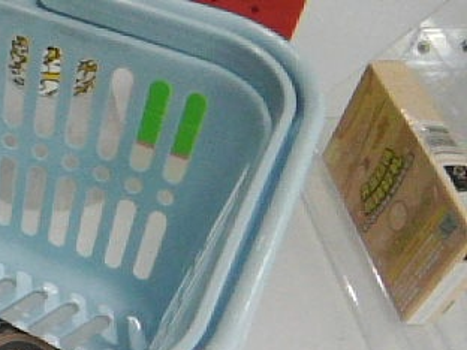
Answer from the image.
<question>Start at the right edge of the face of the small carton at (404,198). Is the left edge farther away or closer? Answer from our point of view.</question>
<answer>farther away</answer>
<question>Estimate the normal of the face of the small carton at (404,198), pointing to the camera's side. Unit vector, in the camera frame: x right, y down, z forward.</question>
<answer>[-0.92, 0.00, -0.38]</answer>
